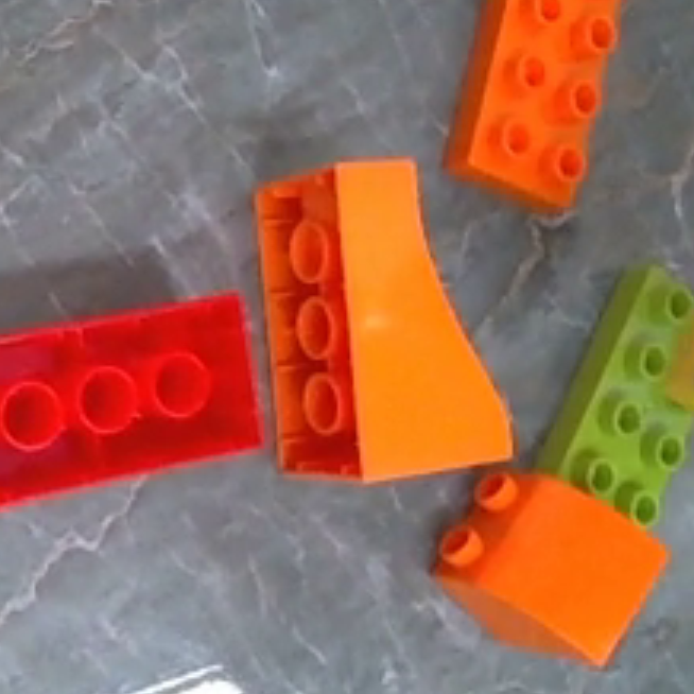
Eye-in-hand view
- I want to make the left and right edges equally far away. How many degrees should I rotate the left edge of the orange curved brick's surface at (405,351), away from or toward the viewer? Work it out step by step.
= Normal (right, down, forward): (0.56, -0.04, -0.83)
Result: turn it away from the viewer by 36°
